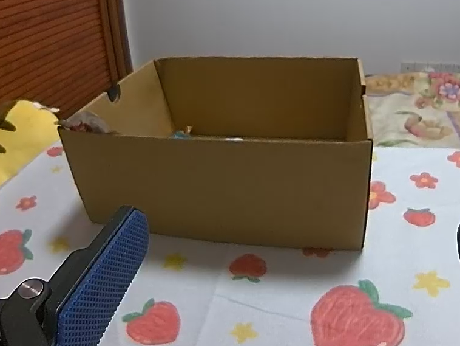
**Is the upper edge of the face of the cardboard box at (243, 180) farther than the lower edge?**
no

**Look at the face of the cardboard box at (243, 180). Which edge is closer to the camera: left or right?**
right

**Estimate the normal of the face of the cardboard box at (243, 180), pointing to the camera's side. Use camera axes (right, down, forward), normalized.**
[-0.25, 0.59, -0.77]

